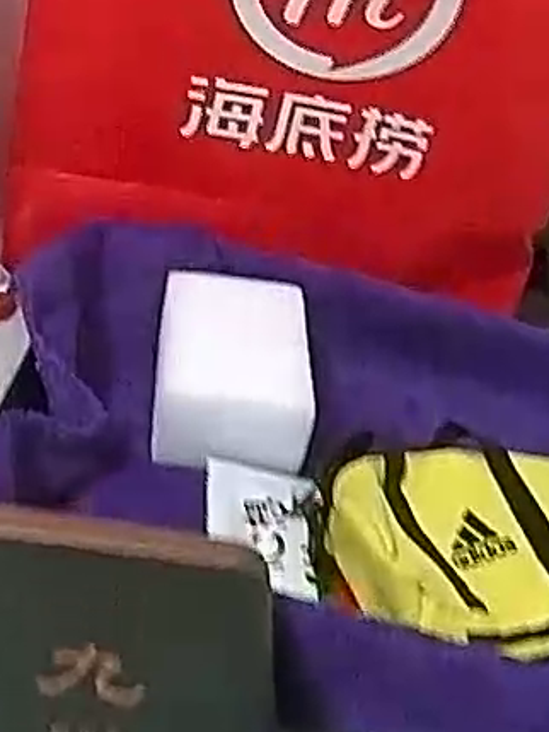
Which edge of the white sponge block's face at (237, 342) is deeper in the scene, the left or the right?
the right edge

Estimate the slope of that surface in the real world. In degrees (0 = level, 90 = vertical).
6 degrees

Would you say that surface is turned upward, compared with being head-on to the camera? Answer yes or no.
yes

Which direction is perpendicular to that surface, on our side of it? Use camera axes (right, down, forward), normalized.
(0.19, -0.79, -0.59)

